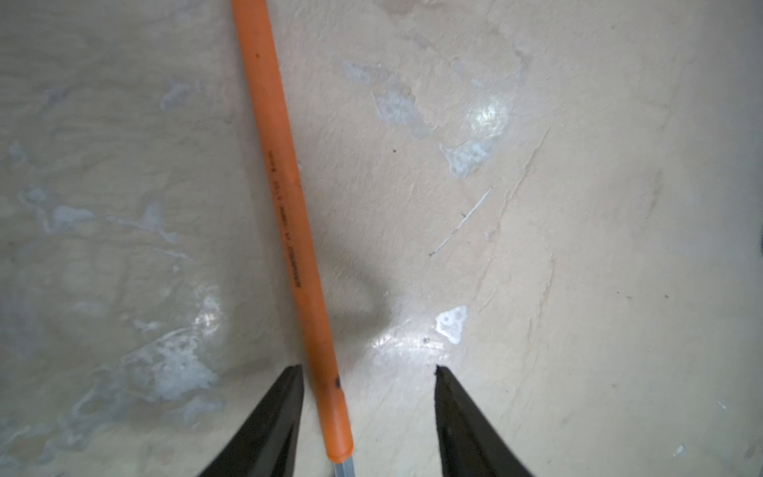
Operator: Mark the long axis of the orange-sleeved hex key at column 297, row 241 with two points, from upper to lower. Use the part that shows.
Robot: column 247, row 0 and column 345, row 475
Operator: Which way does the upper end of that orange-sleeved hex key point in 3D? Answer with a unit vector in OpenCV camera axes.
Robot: [-0.15, -0.96, -0.22]
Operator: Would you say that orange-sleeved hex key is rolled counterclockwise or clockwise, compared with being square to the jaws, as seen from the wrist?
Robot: CCW
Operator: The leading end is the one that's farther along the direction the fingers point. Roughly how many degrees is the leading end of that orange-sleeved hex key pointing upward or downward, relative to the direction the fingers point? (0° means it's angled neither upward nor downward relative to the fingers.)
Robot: up by 74 degrees
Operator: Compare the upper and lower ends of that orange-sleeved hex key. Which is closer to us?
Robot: upper
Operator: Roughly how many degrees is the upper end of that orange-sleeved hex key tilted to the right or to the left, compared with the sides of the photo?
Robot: left by 12 degrees
